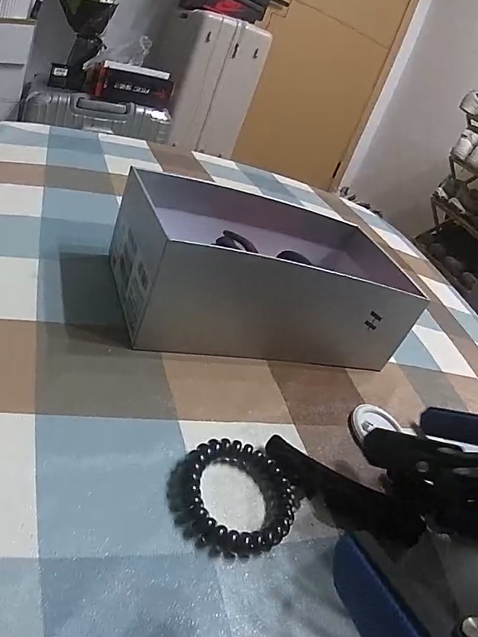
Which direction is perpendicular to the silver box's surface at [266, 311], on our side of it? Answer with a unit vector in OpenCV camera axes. [0.33, 0.62, -0.71]
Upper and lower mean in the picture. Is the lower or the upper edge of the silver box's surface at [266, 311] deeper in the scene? Lower
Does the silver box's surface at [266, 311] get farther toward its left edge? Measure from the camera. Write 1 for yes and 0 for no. 0
